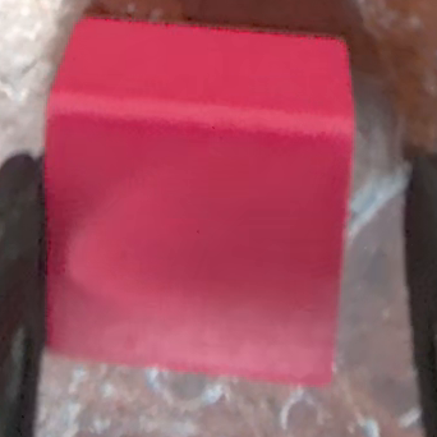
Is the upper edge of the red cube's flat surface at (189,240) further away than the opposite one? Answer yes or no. no
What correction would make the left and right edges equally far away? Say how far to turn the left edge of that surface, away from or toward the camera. turn it 4 degrees toward the camera
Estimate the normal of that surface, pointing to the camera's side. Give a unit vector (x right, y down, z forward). (-0.02, 0.67, -0.75)
